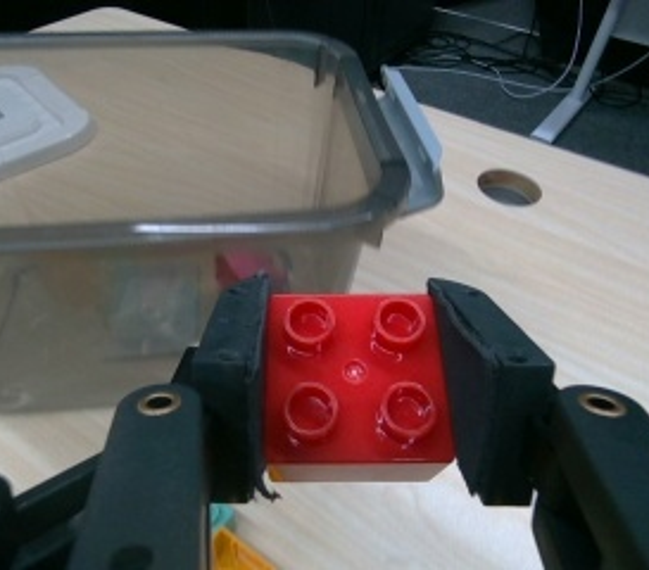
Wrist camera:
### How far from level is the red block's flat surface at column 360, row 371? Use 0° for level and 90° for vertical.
18 degrees

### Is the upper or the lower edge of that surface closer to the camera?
lower

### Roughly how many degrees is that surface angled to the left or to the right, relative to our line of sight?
right by 5 degrees

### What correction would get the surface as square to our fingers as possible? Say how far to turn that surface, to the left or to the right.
turn it right by 3 degrees

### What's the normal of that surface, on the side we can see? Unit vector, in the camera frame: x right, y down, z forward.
x=0.01, y=-0.44, z=-0.90

